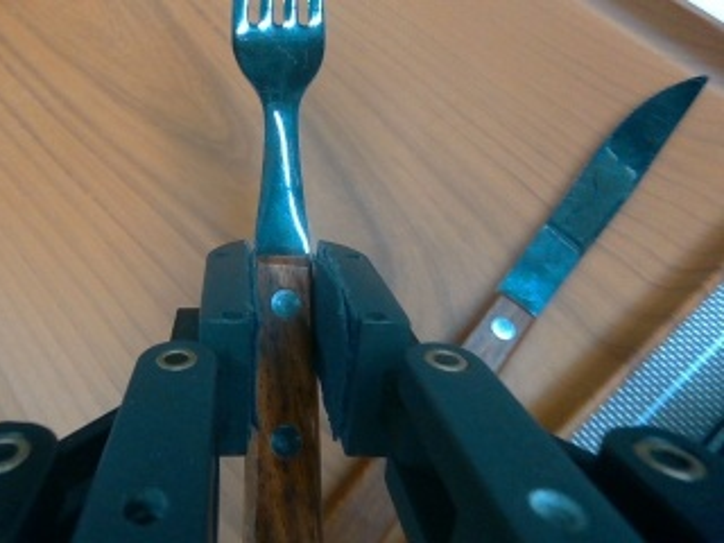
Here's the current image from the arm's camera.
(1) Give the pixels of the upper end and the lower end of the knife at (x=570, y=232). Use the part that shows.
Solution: (x=686, y=72) and (x=479, y=359)
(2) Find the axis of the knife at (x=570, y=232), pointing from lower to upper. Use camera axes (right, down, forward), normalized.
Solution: (0.59, -0.70, 0.41)
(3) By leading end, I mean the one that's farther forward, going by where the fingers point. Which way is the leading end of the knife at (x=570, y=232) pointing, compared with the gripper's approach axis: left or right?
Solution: Right
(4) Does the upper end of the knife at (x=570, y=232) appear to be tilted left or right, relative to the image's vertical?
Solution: Right
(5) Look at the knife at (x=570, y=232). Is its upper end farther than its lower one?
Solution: Yes
